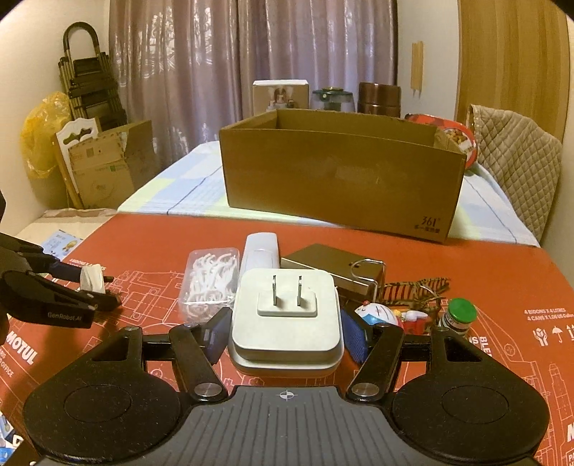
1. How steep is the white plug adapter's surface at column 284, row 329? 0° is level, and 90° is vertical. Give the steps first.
Normal (right, down, forward): (0.00, -0.80, -0.60)
Up: (-0.03, -0.83, -0.56)
Result: 3 degrees
